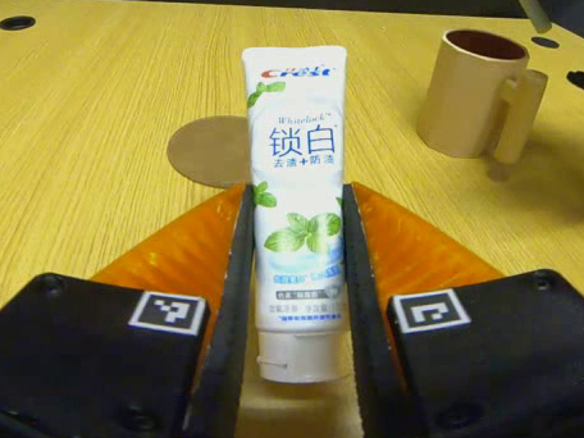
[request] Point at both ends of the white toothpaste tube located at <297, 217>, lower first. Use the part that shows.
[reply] <305, 381> and <292, 47>
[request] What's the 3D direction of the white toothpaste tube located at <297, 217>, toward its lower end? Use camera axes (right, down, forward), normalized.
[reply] (0.03, 0.99, 0.12)
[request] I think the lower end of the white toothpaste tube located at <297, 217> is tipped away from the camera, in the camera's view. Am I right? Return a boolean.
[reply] true
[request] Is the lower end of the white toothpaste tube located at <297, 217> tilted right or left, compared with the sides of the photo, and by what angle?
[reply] 2 degrees right
